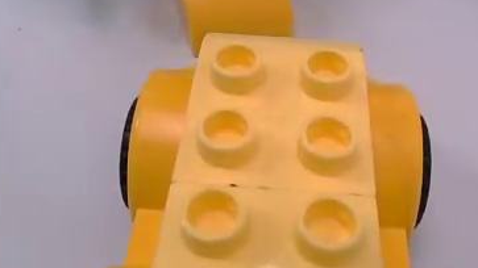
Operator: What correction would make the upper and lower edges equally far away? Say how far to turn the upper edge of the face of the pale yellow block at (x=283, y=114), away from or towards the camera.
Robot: turn it towards the camera by 39 deg
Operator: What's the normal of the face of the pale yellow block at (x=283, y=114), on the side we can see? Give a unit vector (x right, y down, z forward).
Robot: [0.02, -0.60, -0.80]
